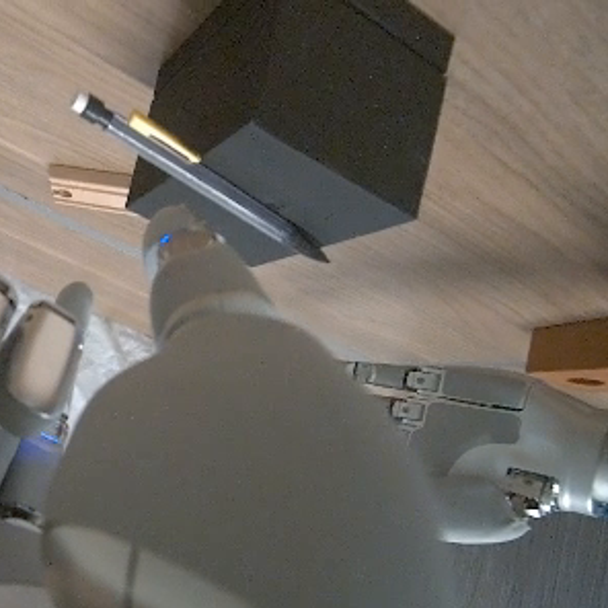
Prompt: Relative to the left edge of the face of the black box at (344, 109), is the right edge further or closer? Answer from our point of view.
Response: further

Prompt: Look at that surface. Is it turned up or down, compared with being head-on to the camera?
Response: up

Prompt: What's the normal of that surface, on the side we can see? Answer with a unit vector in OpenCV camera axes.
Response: (0.73, -0.12, -0.67)

